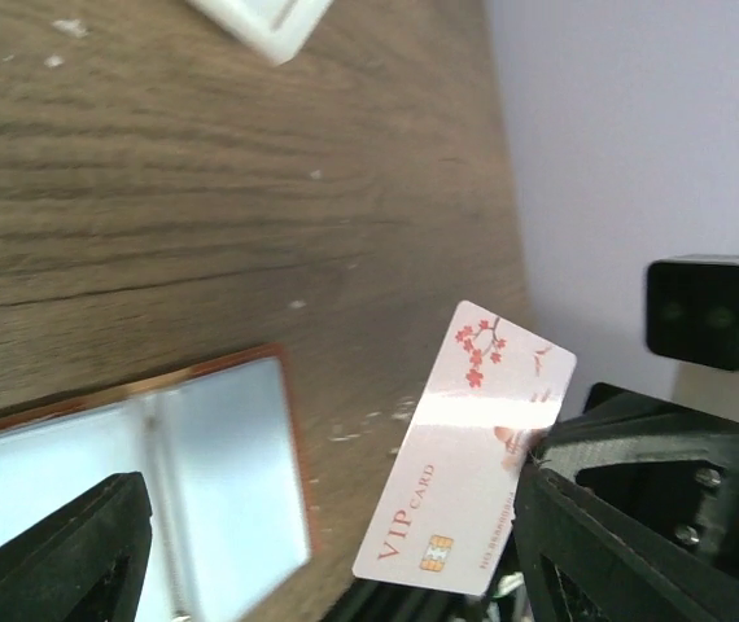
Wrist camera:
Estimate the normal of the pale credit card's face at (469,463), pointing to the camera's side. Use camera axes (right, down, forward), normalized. (0.43, 0.12, -0.89)
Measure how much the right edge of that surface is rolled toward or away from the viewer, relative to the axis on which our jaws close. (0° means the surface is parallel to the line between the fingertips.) away by 22 degrees
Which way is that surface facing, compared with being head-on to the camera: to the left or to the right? right
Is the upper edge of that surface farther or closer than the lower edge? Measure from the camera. closer
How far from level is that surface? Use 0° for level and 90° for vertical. 36 degrees
